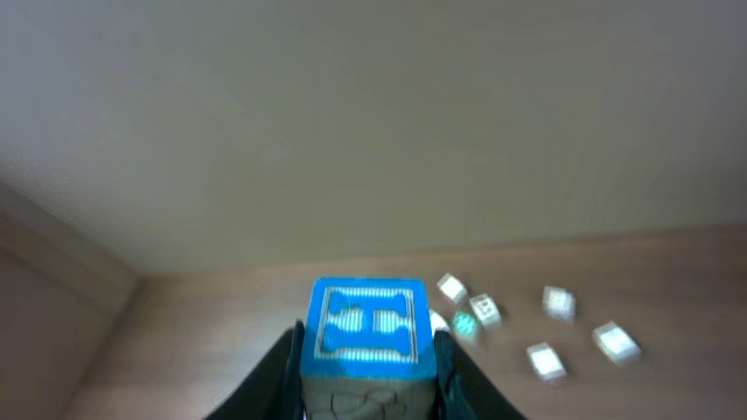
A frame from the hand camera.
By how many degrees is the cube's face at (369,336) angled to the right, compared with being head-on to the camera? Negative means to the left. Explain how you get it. Normal (right, down, forward): [-0.04, -0.80, -0.60]
Result: -3
